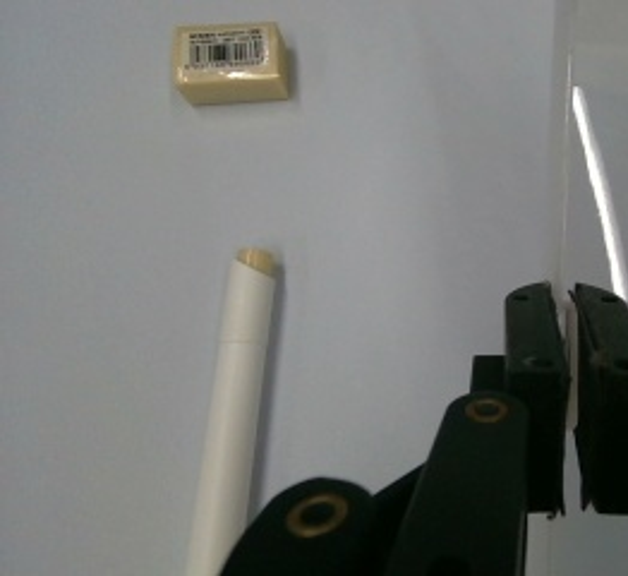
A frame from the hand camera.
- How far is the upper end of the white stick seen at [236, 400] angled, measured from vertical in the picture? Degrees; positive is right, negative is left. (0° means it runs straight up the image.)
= 9
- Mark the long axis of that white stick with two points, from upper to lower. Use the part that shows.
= [259, 248] and [209, 575]
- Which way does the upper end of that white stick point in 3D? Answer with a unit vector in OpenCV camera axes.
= [0.11, -0.97, 0.22]
